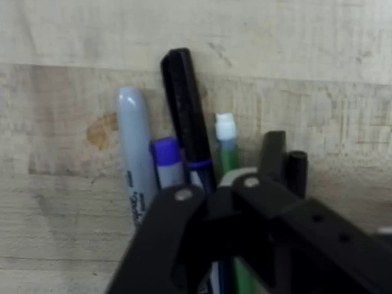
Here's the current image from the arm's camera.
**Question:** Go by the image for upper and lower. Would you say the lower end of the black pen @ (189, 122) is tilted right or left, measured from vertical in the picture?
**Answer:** right

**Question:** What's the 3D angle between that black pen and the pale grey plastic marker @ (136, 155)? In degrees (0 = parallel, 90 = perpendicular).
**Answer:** 8°

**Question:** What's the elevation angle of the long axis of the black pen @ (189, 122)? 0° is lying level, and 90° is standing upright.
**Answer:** 1°

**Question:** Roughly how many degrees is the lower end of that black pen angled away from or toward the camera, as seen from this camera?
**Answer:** 11° away

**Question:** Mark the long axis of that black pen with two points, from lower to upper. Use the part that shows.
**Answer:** (207, 193) and (171, 49)

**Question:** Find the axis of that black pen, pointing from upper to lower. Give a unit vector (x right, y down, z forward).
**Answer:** (0.23, 0.94, 0.25)

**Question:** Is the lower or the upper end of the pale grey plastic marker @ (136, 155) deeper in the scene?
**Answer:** lower

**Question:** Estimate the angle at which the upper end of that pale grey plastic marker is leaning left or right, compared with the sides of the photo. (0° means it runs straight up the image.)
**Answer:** 7° left

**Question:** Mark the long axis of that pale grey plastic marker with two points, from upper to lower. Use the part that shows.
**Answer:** (128, 87) and (145, 225)

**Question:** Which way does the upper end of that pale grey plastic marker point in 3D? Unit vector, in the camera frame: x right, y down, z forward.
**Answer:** (-0.10, -0.97, -0.23)

